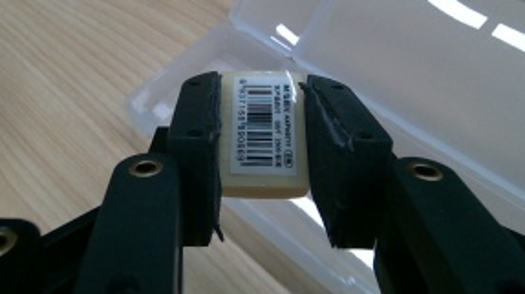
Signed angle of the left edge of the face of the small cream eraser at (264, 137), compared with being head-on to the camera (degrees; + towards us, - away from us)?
7
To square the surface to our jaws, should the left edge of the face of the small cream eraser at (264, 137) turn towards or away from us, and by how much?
Turn it away from us by 2 degrees.
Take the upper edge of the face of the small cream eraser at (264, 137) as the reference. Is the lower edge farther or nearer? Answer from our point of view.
Nearer.
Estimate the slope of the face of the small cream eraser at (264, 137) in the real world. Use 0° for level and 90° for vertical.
12 degrees.
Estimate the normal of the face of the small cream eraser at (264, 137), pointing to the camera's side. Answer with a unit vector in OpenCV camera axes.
(0.11, -0.31, -0.95)
